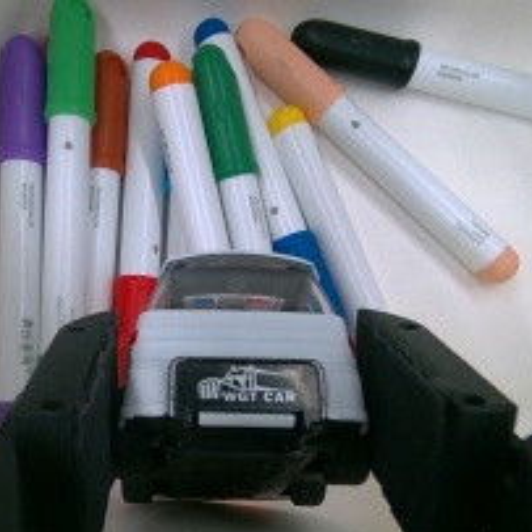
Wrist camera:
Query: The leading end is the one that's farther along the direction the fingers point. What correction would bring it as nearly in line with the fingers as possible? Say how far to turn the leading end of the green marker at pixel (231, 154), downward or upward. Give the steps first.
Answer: Ends: upper (207, 45); lower (254, 254)
Axis, lower to upper (right, down, forward): x=-0.22, y=-0.96, z=0.17
Fingers: x=-0.13, y=-0.23, z=0.97
Result: turn it 65 degrees downward
